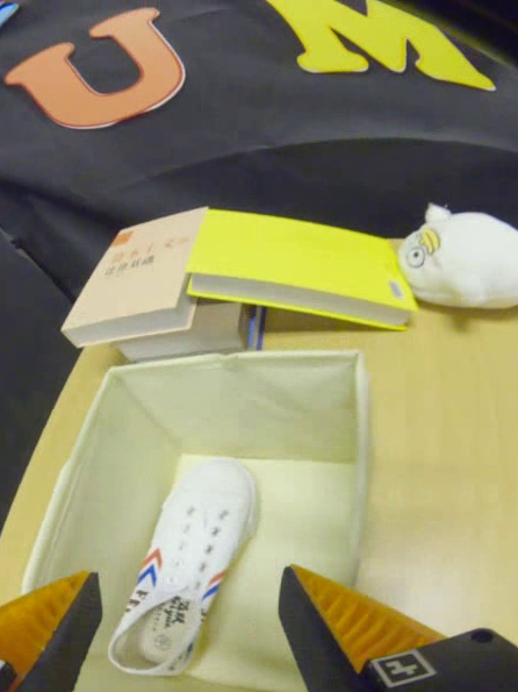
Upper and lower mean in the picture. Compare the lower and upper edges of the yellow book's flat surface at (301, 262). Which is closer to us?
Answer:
the lower edge
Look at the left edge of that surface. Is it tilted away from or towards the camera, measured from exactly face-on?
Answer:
towards the camera
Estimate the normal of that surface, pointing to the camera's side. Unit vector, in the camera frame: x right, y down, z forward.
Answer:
x=0.14, y=-0.61, z=-0.78
